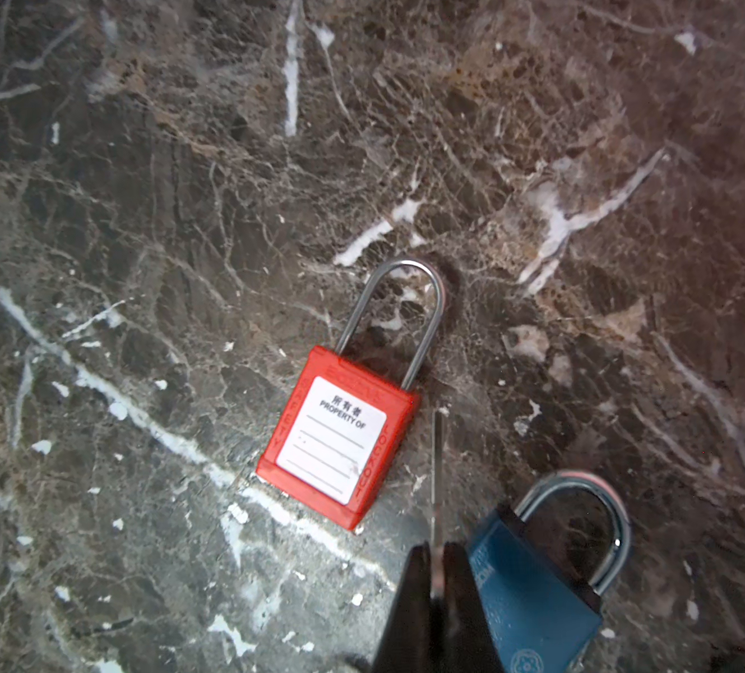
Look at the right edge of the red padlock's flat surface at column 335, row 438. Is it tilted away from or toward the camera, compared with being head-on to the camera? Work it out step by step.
Normal (right, down, forward): x=-0.25, y=-0.10, z=-0.96
Result: toward

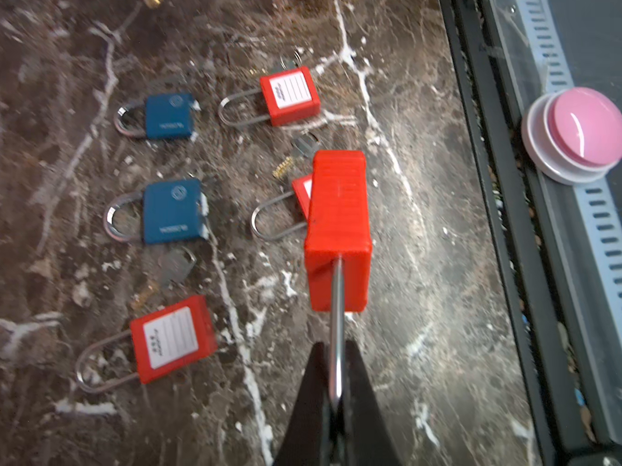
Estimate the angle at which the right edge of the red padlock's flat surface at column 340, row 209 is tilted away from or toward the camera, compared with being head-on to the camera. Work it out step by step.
Normal (right, down, forward): x=-0.06, y=-0.63, z=-0.77
Result: 0 degrees

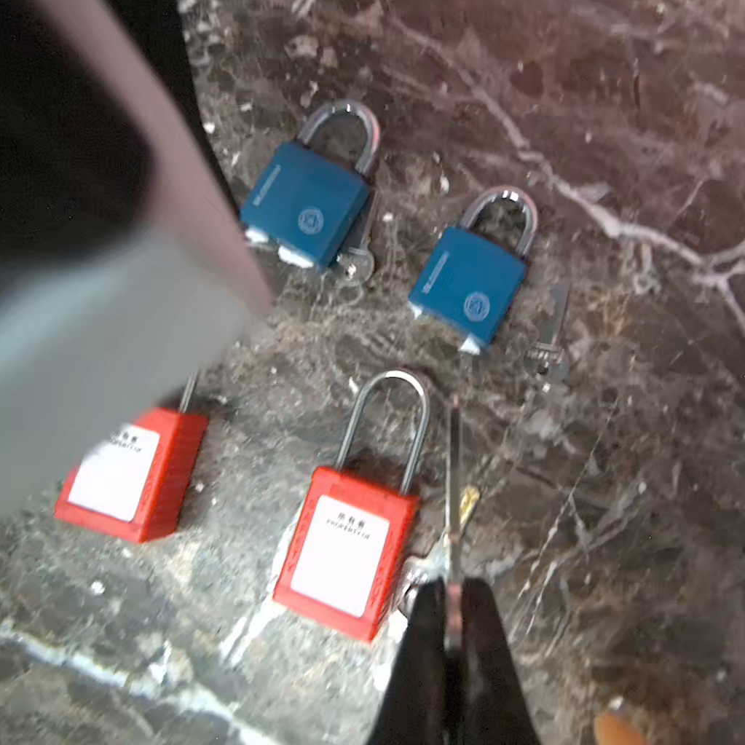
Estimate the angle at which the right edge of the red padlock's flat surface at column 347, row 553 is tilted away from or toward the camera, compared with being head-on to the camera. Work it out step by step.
Normal (right, down, forward): x=-0.22, y=-0.12, z=-0.97
Result: toward by 15 degrees

